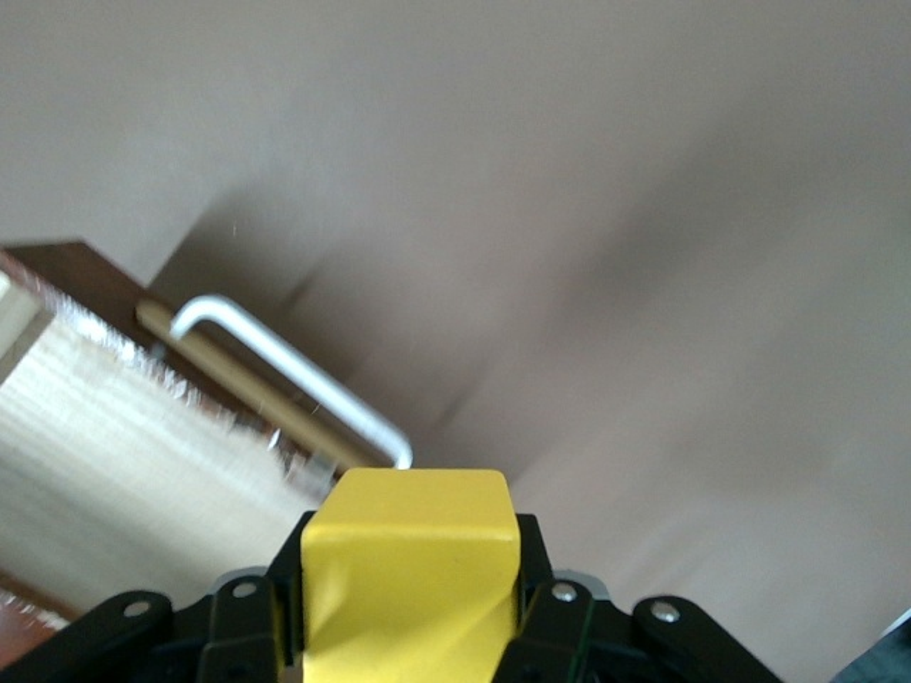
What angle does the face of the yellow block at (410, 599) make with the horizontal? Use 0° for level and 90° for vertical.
16 degrees
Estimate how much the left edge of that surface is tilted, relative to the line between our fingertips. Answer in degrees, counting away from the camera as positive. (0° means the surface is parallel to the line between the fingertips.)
3
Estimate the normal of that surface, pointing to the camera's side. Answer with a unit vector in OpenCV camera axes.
x=-0.05, y=0.04, z=-1.00
